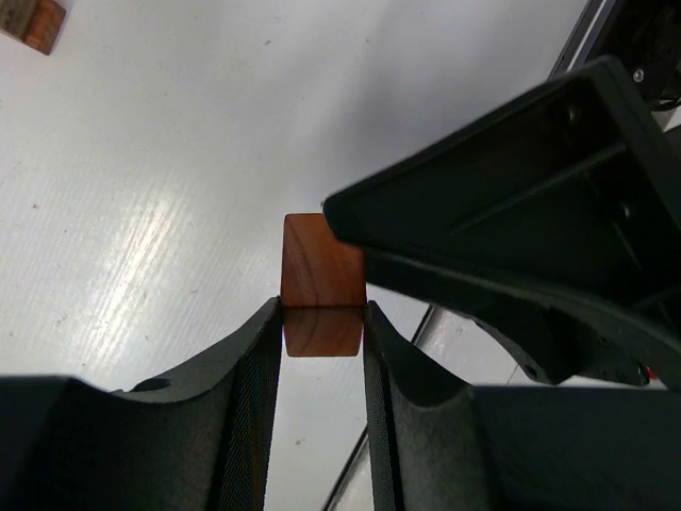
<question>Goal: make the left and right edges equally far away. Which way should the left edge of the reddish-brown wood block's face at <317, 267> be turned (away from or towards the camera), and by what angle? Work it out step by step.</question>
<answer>Normal (right, down, forward): [0.05, -0.39, -0.92]
Result: 0°</answer>
